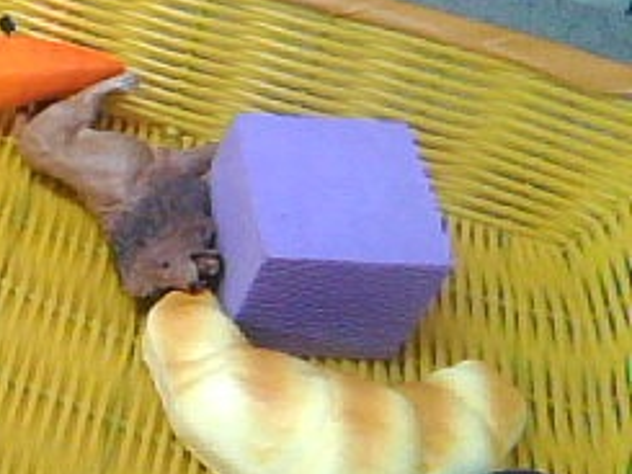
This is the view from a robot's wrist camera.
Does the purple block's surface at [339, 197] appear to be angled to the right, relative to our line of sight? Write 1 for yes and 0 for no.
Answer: 1
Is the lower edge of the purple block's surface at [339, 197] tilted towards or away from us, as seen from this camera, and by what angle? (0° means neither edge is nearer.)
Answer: 41 degrees towards
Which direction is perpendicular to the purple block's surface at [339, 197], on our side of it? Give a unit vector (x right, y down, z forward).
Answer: (0.30, -0.60, -0.75)
